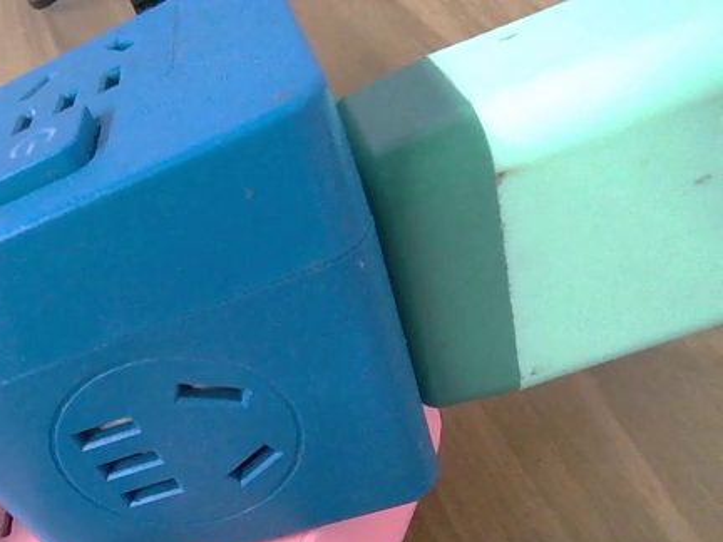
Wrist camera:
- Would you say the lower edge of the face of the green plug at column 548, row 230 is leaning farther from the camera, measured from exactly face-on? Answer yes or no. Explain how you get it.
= Normal (right, down, forward): [0.20, 0.39, -0.90]
Result: yes
